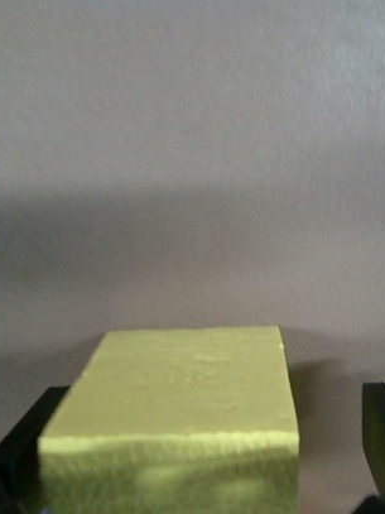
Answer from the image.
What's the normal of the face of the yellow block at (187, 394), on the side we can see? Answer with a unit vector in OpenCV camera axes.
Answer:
x=-0.03, y=-0.97, z=-0.22
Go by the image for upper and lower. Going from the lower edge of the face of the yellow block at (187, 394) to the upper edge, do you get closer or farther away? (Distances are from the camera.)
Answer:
Farther away.
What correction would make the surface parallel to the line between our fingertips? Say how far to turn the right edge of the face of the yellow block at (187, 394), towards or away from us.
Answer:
0 degrees.
